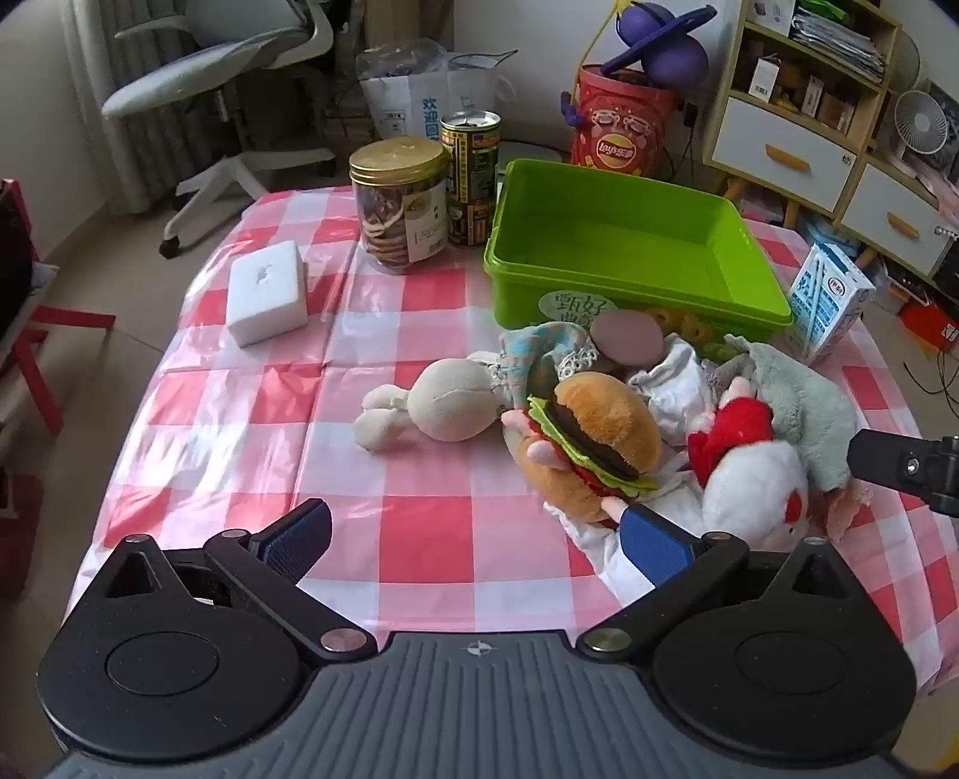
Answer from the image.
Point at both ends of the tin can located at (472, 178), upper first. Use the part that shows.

(473, 110) and (471, 246)

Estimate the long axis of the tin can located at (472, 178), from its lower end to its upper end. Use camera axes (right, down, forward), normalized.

[0.02, -0.64, -0.77]

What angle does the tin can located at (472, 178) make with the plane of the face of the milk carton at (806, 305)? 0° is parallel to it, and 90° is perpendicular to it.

1°

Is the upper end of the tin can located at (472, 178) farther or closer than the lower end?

closer

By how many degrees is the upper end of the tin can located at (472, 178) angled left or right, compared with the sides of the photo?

right by 1°

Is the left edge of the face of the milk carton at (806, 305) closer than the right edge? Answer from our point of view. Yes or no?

no

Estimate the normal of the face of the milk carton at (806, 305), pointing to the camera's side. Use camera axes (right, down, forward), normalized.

[-0.96, 0.18, -0.20]

